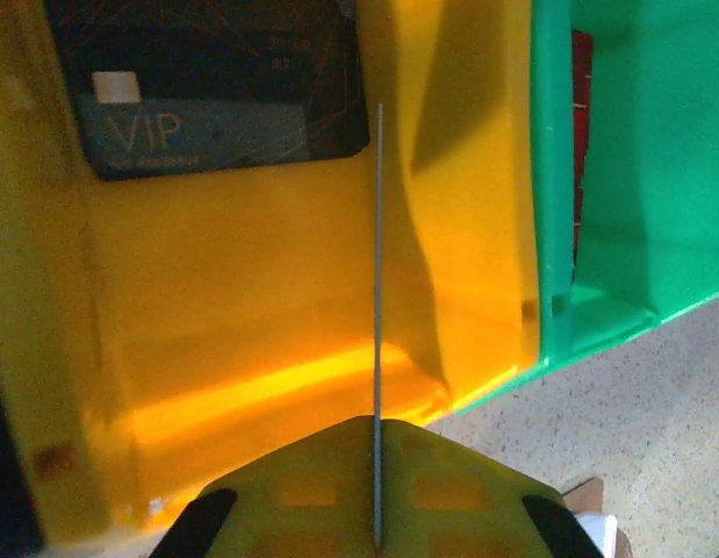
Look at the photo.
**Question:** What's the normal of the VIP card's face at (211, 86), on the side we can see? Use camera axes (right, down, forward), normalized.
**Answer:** x=0.44, y=0.18, z=-0.88

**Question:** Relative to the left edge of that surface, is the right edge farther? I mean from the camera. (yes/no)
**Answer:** yes

